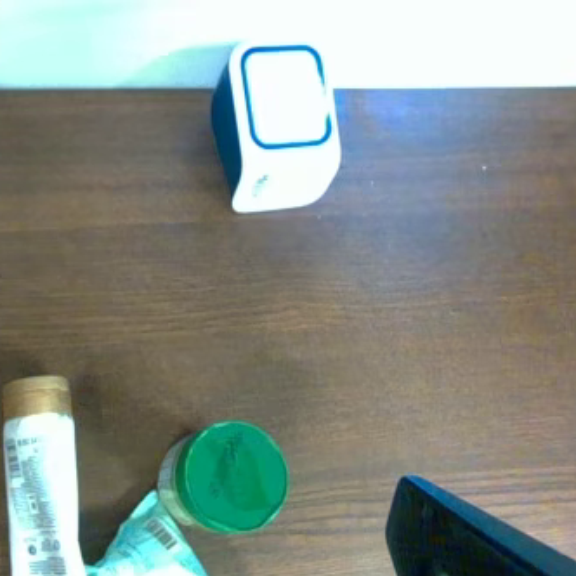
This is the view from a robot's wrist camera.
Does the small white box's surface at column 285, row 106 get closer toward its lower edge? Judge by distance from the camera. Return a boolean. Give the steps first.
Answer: Normal (right, down, forward): (0.42, -0.10, -0.90)
Result: true
